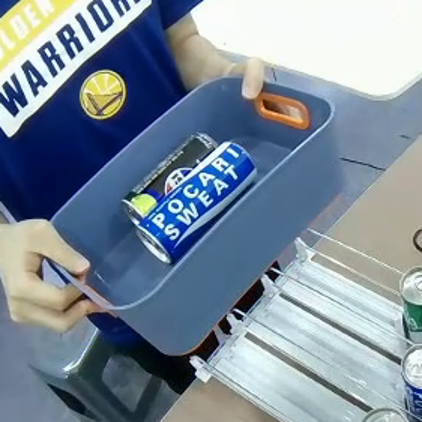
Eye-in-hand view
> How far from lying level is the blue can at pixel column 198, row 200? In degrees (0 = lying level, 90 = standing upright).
3°
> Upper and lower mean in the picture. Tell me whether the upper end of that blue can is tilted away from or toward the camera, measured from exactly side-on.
Away
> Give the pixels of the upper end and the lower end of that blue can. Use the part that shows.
column 247, row 152 and column 151, row 249
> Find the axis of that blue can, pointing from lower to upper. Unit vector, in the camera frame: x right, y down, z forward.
x=0.68, y=-0.69, z=0.24
